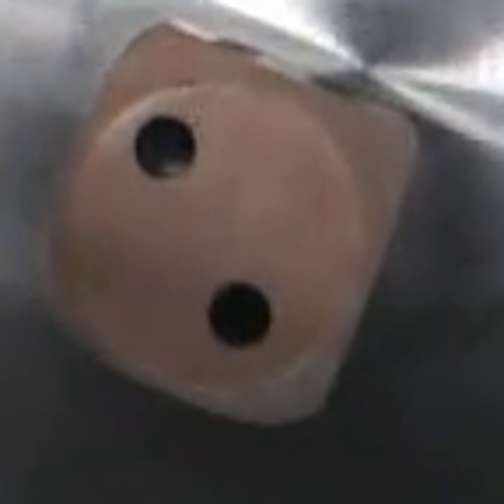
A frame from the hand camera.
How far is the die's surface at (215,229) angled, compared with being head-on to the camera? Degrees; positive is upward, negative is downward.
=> -4
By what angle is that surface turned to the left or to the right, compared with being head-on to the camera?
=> Left by 7°.
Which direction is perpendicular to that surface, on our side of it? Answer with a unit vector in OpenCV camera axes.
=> [-0.10, 0.07, -0.99]
